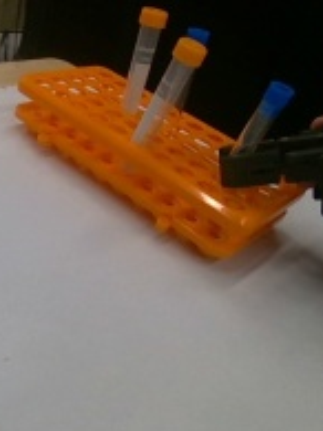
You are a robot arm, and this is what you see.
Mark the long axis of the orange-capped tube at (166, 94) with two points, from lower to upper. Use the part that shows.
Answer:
(138, 143) and (196, 41)
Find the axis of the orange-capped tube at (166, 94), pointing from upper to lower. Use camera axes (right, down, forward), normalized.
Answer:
(-0.48, 0.71, 0.51)
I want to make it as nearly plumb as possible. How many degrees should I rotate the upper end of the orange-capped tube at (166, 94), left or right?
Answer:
turn it 8 deg left
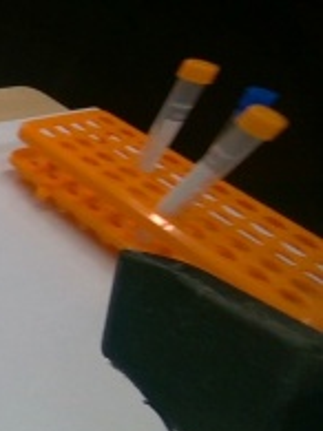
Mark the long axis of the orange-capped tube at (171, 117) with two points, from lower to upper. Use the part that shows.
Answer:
(143, 169) and (203, 60)
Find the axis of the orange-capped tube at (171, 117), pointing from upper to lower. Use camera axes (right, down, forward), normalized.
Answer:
(-0.42, 0.83, 0.38)
